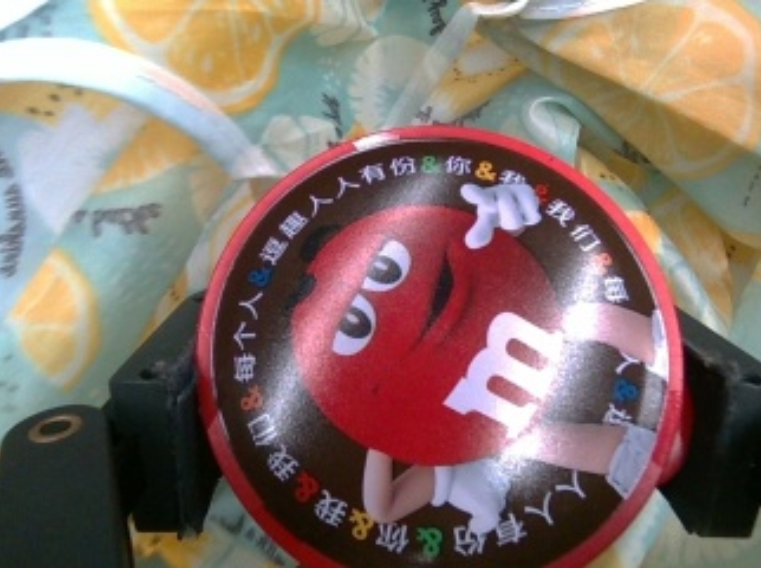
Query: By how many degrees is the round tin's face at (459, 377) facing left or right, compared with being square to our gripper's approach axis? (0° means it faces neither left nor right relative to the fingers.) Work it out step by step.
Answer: Normal (right, down, forward): (-0.04, -0.27, -0.96)
Fingers: (-0.01, -0.30, 0.95)
Result: 3° left
